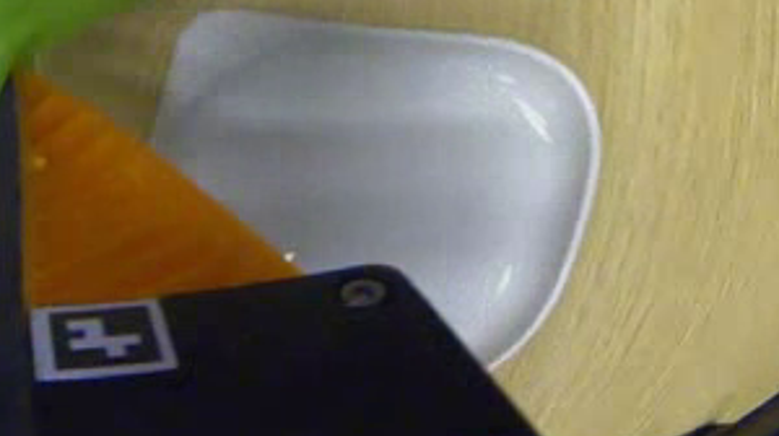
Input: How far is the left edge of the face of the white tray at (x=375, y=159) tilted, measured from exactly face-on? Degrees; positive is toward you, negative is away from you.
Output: 13
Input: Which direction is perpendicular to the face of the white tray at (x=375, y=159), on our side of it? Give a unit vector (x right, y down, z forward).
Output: [0.24, 0.11, -0.96]
